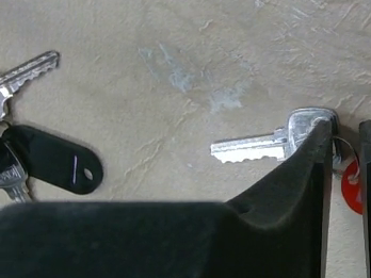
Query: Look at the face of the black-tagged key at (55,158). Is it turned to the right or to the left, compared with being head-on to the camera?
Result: left
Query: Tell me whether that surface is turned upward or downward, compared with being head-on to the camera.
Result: down
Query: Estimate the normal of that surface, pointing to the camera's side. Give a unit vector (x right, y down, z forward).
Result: [-0.49, 0.29, -0.82]
